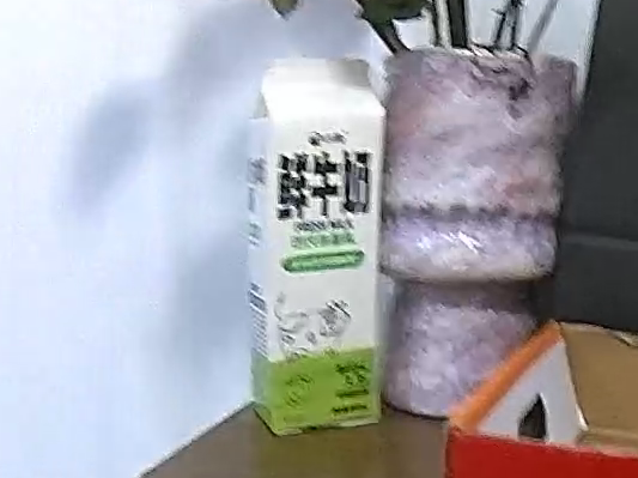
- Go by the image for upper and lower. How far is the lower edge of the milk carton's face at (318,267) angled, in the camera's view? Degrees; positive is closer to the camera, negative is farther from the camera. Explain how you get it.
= Normal (right, down, forward): [0.23, 0.09, -0.97]
Result: -7
